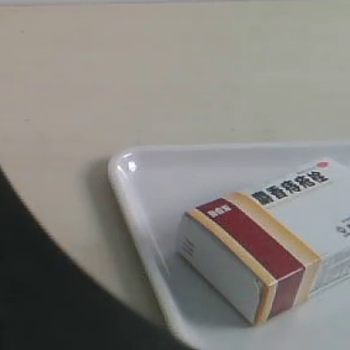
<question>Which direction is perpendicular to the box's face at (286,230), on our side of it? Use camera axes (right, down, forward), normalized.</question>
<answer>(0.18, -0.78, -0.60)</answer>
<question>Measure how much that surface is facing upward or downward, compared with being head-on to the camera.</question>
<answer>up by 50 degrees</answer>
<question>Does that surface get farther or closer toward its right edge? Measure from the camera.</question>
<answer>farther</answer>
